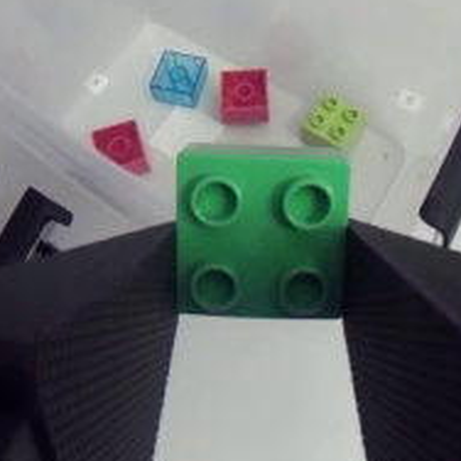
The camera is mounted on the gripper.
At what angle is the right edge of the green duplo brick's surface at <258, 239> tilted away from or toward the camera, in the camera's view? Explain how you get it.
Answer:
Normal (right, down, forward): x=-0.07, y=0.26, z=-0.96
Result: 1 deg toward
